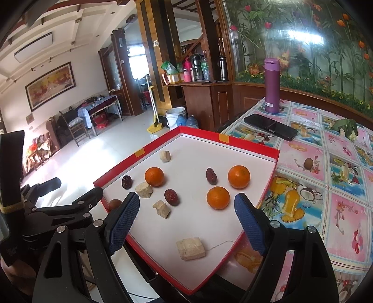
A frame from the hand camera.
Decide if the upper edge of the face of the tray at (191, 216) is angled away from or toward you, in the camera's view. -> away
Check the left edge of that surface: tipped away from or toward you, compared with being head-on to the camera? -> away
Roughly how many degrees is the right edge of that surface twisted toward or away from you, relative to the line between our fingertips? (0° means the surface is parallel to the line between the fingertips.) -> toward by 10°
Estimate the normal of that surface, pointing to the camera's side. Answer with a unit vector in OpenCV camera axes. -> x=-0.17, y=-0.82, z=-0.54
